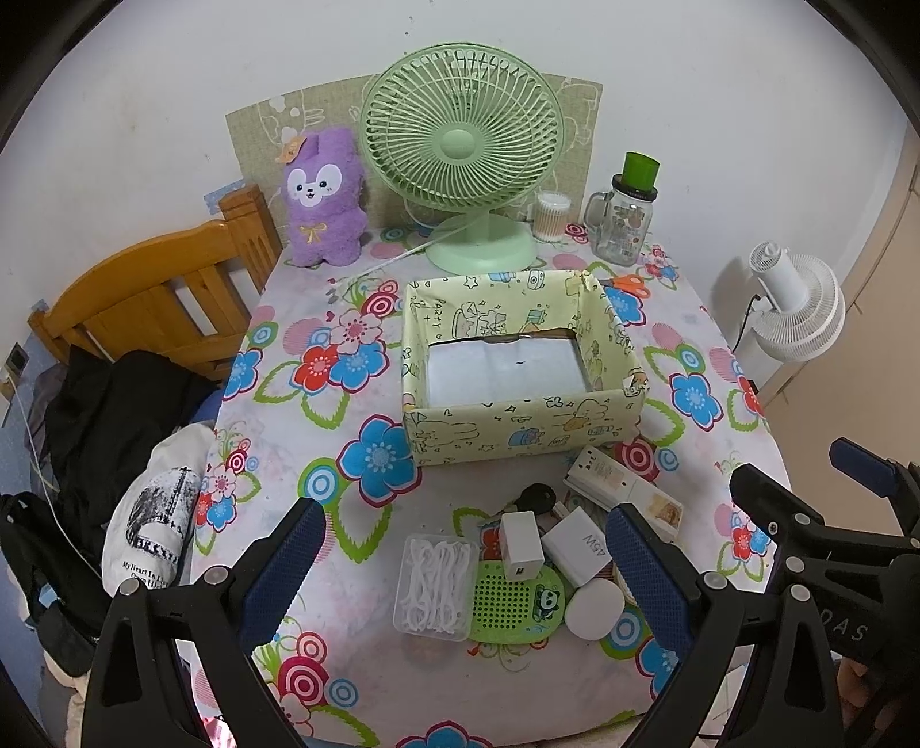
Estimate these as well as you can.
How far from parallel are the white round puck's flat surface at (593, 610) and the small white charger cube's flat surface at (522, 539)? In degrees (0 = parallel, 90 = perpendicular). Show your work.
Normal (right, down, forward): [-0.02, -0.59, -0.81]
Other normal: [-0.05, -0.82, -0.57]
Result: 20 deg
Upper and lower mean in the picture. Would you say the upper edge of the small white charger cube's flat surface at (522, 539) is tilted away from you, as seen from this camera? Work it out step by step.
Normal (right, down, forward): [-0.05, -0.82, -0.57]
Result: Yes
